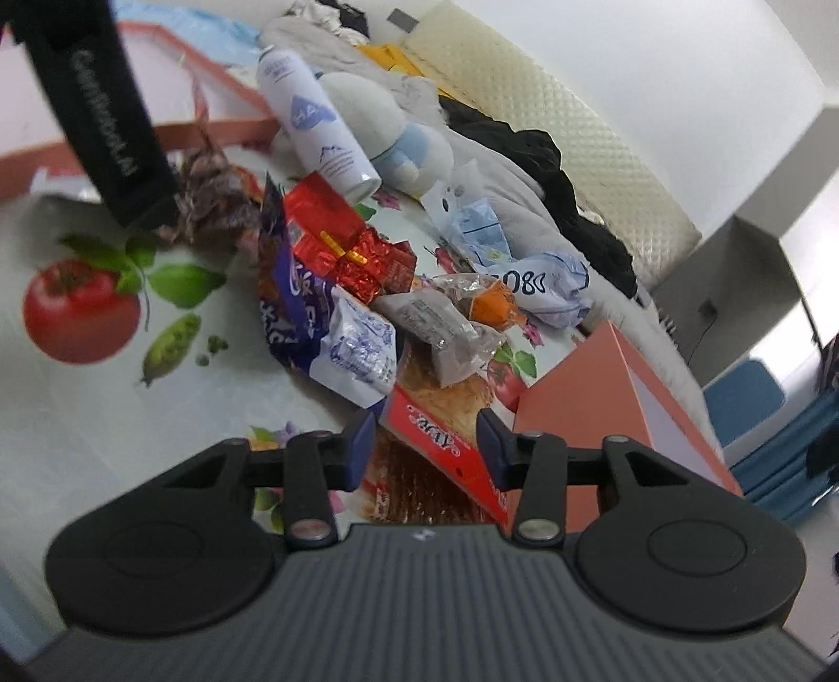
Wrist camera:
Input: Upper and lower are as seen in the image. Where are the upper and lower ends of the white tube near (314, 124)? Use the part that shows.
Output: (266, 51) and (362, 200)
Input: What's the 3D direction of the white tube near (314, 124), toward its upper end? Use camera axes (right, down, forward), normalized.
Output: (-0.53, -0.84, -0.08)
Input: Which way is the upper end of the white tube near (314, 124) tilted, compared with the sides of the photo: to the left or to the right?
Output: Left
